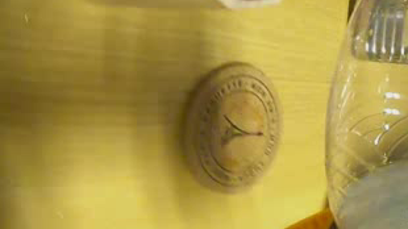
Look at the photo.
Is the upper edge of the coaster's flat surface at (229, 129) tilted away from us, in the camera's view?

No.

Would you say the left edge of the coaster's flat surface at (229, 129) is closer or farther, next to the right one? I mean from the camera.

Closer.

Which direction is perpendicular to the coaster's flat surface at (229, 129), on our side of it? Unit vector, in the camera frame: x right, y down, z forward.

[0.65, 0.10, -0.75]

